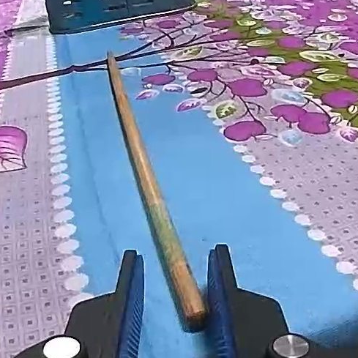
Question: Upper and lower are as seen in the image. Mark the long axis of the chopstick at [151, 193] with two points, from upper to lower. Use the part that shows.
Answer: [107, 55] and [197, 331]

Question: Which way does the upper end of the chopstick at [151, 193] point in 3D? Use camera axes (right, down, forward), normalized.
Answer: x=-0.23, y=-0.54, z=0.81

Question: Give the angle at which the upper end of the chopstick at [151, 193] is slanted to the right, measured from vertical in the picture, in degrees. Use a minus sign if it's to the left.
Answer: -18

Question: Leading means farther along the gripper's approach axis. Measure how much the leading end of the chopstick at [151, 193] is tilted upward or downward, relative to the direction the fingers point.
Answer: Up by 13°

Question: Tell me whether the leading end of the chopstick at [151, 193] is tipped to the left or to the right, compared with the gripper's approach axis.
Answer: Left

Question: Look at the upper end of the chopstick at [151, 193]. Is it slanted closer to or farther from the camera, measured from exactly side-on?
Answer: Farther

